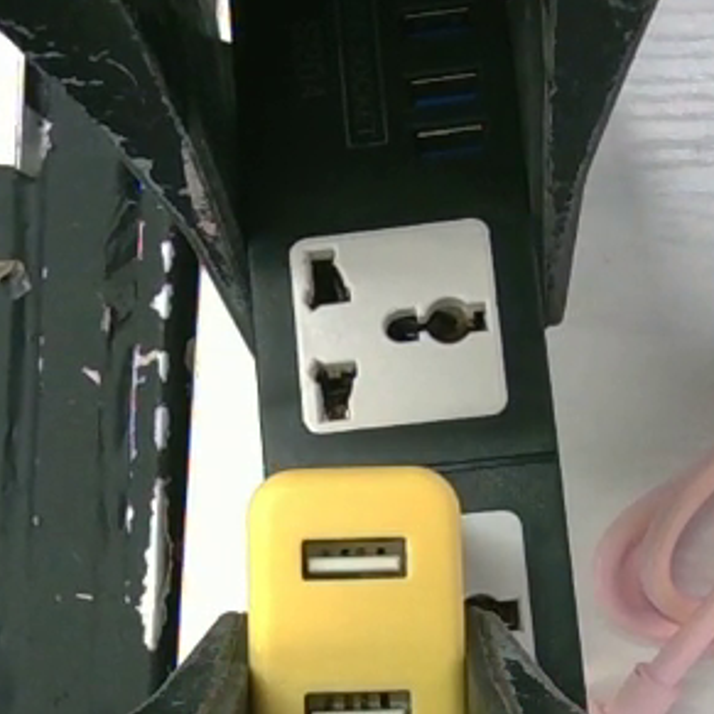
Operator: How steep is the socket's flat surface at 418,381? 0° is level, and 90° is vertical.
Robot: 13°
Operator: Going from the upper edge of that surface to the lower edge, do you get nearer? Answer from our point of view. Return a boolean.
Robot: true
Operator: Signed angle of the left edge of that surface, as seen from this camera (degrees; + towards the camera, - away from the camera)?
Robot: -3
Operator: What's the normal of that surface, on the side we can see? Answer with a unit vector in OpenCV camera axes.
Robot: x=-0.10, y=-0.24, z=-0.96
